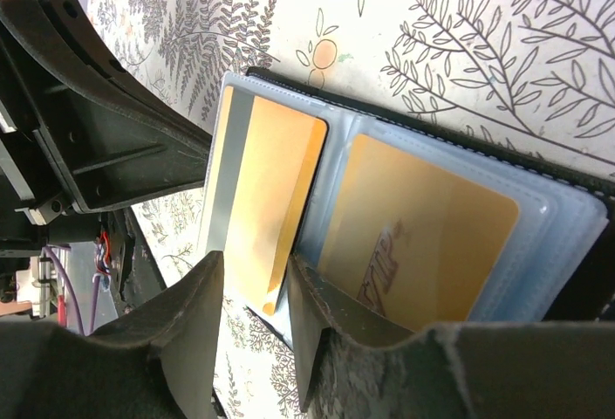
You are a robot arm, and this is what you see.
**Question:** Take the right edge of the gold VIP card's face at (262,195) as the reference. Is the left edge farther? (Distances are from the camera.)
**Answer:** yep

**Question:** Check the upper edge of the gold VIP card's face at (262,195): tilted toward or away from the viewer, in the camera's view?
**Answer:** toward the viewer

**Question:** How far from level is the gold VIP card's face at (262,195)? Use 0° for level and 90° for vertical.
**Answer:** 11°

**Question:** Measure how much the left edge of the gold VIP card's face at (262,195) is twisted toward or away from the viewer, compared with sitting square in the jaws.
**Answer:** 47° away from the viewer

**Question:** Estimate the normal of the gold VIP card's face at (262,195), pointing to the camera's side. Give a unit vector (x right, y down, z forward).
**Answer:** [-0.64, 0.13, -0.76]

